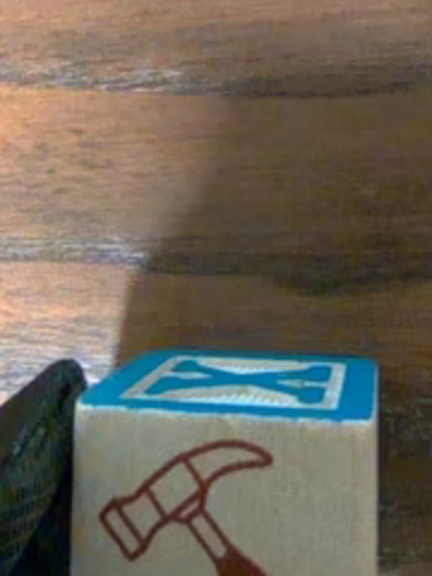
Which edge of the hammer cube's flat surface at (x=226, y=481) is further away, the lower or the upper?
lower
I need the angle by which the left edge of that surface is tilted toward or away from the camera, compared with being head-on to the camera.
away by 7 degrees
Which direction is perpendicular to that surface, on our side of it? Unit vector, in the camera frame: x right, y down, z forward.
x=-0.13, y=0.18, z=-0.98
